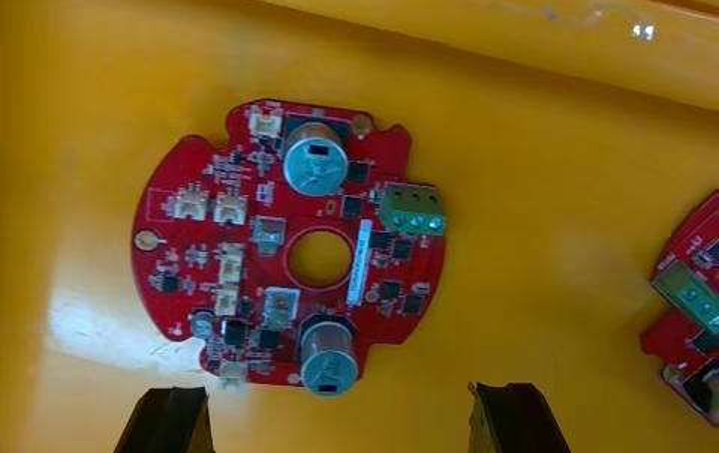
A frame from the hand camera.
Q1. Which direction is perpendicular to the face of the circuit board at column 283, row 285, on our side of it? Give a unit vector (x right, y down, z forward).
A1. [0.09, 0.43, -0.90]

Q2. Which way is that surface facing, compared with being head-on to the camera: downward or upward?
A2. Down

